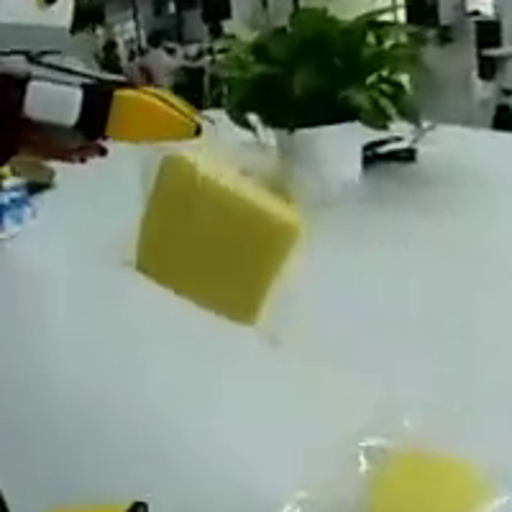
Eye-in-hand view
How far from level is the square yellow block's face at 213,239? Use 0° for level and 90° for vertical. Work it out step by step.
Normal (right, down, forward): x=-0.32, y=0.18, z=-0.93
Up: x=-0.18, y=-0.89, z=-0.41
Result: 74°
